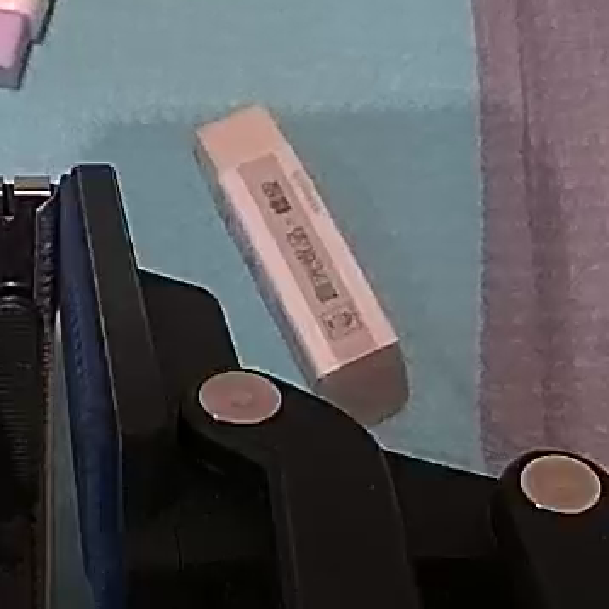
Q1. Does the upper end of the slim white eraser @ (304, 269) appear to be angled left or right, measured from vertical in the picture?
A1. left

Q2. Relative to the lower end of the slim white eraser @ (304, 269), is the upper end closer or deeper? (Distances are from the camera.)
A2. deeper

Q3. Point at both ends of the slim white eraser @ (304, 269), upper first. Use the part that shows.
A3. (224, 113) and (381, 424)

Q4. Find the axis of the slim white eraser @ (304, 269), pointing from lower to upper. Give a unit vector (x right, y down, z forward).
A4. (-0.44, -0.87, 0.24)

